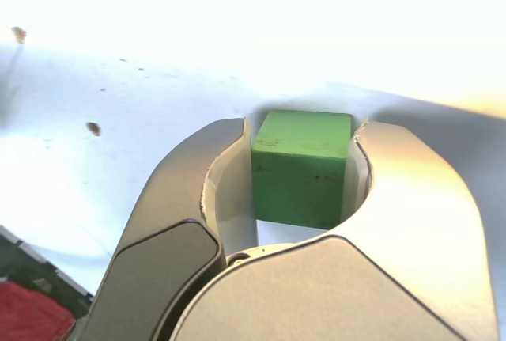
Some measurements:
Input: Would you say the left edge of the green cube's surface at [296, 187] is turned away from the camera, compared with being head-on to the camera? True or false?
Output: True.
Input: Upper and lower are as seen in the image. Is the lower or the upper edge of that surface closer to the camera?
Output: Upper.
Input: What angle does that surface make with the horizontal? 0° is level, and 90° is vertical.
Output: 5 degrees.
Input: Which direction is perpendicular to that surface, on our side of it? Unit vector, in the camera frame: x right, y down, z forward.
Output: (-0.26, 0.51, -0.82)
